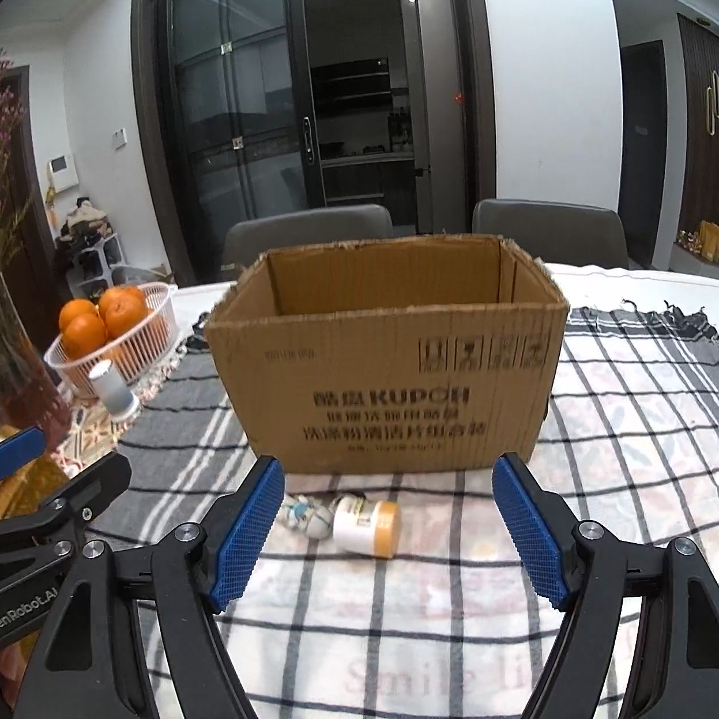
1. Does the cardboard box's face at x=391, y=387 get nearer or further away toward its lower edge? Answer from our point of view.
further away
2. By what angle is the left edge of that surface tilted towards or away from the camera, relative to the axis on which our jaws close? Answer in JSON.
{"direction": "away", "degrees": 2}
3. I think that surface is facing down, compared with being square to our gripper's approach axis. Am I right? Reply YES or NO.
YES
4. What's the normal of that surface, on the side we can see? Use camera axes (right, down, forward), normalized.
[-0.09, 0.59, -0.80]
